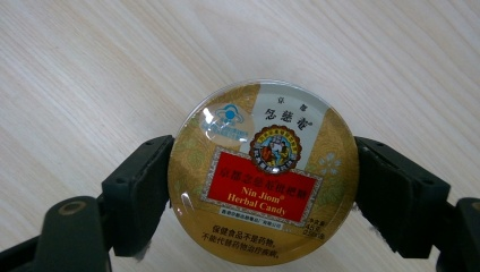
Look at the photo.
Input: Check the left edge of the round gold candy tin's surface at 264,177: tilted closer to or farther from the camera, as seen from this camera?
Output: Closer to the camera.
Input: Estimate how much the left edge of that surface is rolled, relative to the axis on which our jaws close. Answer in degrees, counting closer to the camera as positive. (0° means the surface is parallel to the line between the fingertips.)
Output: 4
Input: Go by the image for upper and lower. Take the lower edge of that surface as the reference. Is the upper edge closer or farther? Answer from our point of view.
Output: Closer.
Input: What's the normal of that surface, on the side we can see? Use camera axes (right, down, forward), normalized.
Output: x=0.07, y=0.15, z=-0.99
